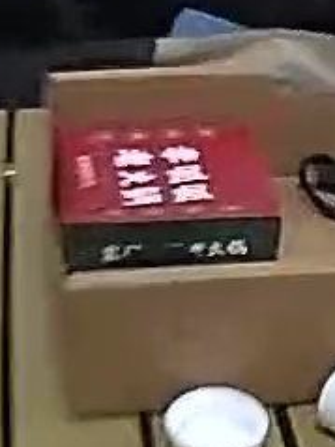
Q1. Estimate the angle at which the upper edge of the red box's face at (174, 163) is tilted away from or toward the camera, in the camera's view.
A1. away from the camera by 62°

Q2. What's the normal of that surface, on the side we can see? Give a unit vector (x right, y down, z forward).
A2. x=0.04, y=-0.86, z=-0.51

